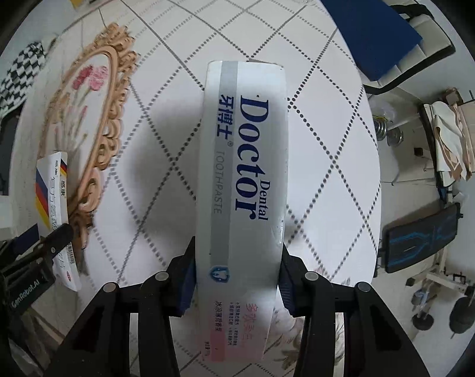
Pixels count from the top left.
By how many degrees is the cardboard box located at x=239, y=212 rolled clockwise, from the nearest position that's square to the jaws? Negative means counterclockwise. 3
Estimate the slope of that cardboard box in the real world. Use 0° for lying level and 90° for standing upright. 3 degrees.
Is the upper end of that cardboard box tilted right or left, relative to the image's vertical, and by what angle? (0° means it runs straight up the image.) Right by 3 degrees.
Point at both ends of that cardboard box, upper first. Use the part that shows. x=247, y=61 and x=229, y=362
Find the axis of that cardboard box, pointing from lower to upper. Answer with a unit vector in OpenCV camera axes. [0.05, -1.00, -0.02]
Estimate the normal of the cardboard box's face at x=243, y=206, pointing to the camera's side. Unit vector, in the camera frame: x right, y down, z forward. [0.02, 0.02, -1.00]
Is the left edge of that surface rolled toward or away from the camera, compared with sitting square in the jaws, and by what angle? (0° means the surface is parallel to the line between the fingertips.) 0 degrees.
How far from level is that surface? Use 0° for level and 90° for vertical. 4 degrees.
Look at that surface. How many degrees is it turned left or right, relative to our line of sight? Right by 3 degrees.
